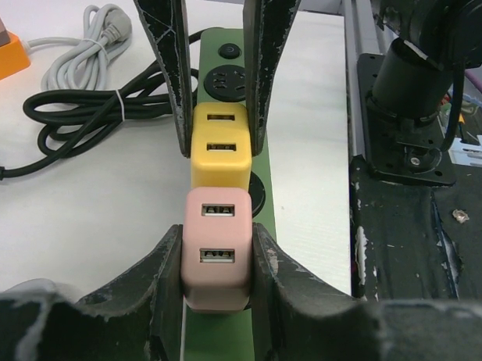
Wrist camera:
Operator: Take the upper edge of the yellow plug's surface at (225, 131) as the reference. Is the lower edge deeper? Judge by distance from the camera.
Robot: no
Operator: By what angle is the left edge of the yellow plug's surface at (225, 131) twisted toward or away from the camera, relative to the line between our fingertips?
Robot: 2° toward the camera
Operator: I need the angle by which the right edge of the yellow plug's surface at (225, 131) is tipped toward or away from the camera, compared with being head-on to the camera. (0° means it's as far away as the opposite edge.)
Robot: 3° away from the camera
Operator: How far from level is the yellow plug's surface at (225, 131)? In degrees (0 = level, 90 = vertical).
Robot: 8°
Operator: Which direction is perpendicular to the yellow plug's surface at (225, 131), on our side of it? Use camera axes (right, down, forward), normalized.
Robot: x=0.08, y=-0.54, z=-0.84
